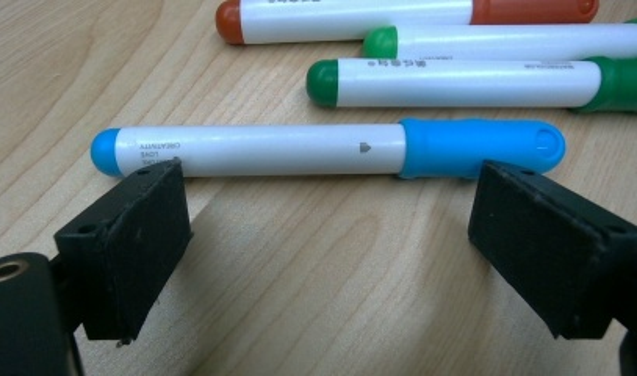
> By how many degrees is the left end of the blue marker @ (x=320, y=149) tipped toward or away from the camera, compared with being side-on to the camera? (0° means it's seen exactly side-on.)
2° toward the camera
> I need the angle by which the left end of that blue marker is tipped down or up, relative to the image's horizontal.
0°
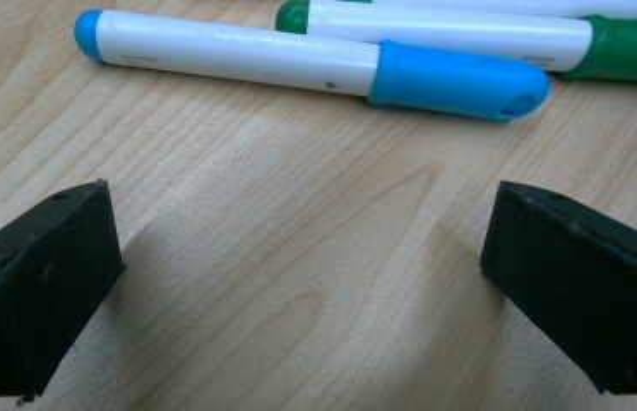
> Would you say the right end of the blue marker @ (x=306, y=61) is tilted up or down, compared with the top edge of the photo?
Down
